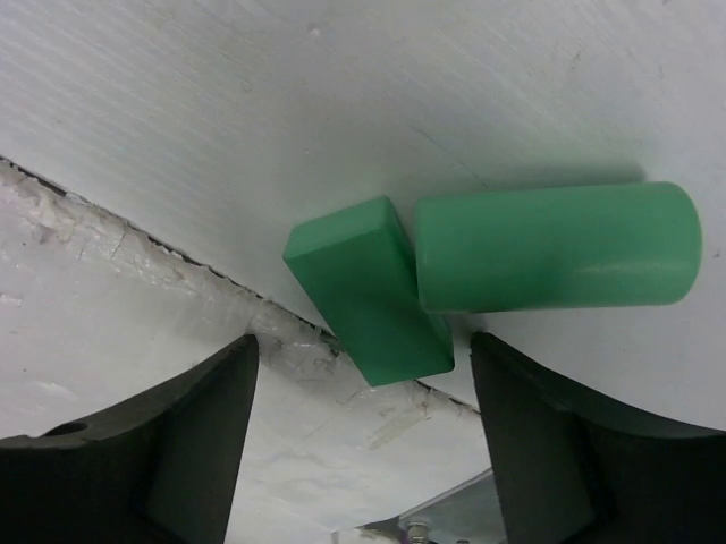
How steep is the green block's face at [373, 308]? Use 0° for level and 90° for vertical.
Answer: 2 deg.
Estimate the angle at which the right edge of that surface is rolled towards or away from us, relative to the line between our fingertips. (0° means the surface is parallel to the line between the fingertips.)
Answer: Towards by 5 deg.
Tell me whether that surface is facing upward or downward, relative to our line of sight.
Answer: Down.
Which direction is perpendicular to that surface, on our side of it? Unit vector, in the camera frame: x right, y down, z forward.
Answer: (-0.10, 0.62, -0.78)
